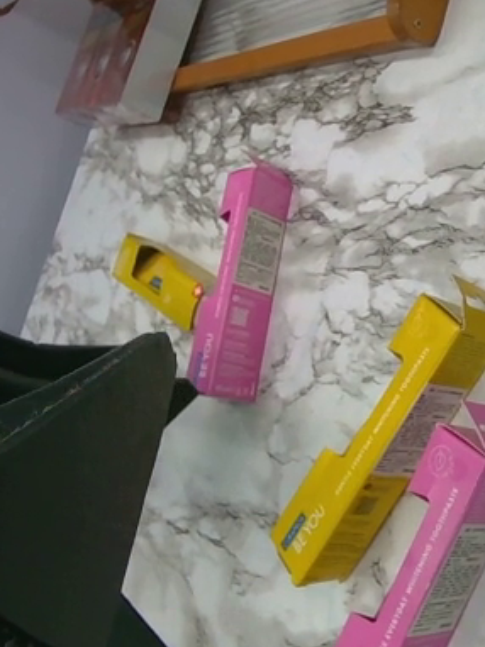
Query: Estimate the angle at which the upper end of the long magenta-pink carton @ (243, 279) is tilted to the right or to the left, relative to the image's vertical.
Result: 10 degrees right
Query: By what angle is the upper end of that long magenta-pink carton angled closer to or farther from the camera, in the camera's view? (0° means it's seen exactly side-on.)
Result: 11 degrees farther
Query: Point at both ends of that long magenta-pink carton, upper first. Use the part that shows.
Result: (264, 163) and (222, 399)
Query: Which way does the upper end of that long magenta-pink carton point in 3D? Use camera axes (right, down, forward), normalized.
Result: (0.16, -0.98, 0.12)
